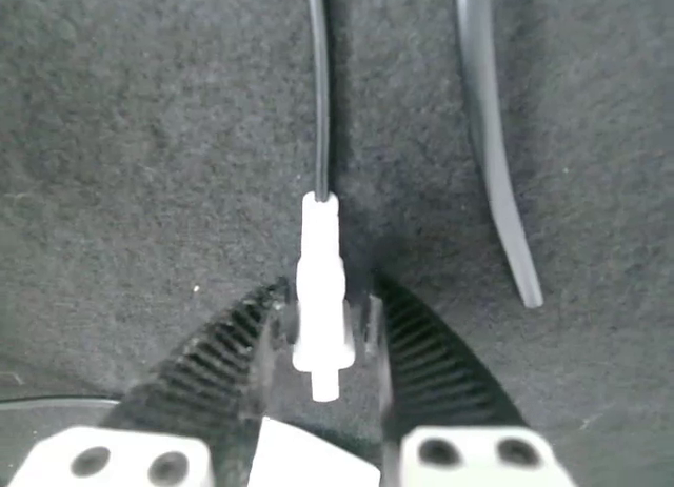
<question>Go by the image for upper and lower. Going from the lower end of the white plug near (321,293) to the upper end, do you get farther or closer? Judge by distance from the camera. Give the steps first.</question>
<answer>Ends: upper (318,192); lower (324,401)
Axis, lower to upper (right, down, forward): [-0.02, -0.97, -0.26]
Result: Closer.</answer>
